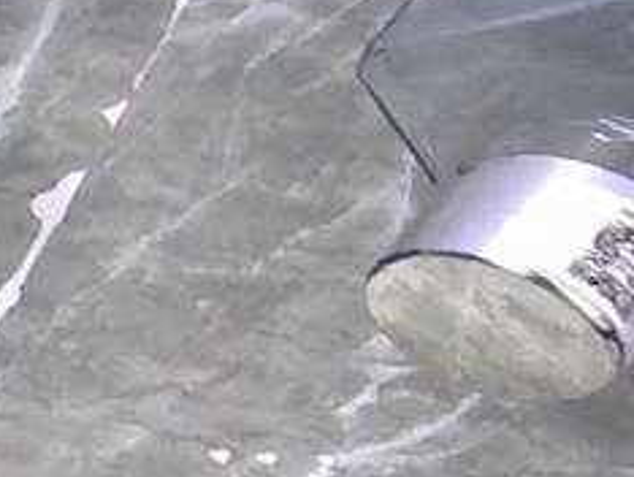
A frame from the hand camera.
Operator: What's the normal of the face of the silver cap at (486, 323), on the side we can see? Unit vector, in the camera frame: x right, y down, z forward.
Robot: [-0.45, 0.62, -0.65]
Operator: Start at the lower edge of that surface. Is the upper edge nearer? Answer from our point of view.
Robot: Yep.
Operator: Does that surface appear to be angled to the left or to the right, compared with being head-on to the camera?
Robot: To the left.
